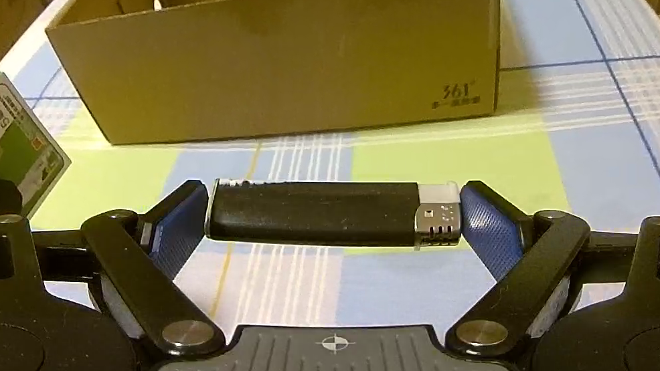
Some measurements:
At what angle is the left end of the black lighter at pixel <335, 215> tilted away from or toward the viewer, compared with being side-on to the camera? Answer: 2° away.
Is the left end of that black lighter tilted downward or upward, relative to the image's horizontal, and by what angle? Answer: 1° up.
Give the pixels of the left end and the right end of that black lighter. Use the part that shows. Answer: <207, 210> and <462, 214>
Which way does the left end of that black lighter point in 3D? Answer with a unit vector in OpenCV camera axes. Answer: [-1.00, -0.02, 0.04]
